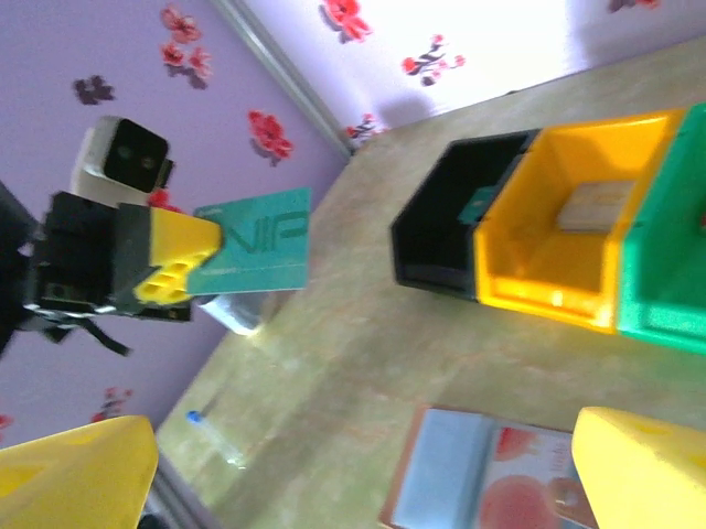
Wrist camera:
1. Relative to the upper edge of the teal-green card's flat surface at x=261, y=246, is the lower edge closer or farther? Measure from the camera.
Closer.
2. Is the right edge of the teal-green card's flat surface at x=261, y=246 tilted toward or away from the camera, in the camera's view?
Toward.
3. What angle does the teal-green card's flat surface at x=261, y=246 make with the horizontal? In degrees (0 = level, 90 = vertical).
33 degrees.
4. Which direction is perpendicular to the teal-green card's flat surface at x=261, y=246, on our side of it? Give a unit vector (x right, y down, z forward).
(-0.45, -0.20, -0.87)
